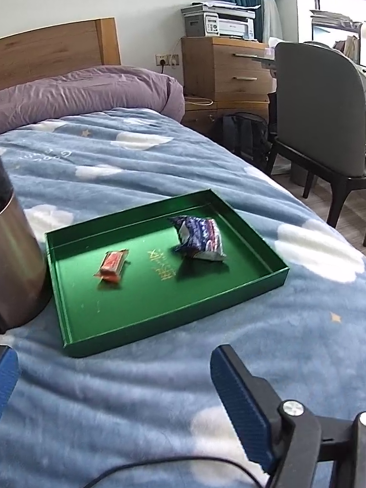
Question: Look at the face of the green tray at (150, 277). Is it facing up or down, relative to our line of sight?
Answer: Up

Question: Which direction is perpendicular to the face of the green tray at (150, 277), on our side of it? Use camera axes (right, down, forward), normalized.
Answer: x=0.02, y=-0.76, z=-0.65

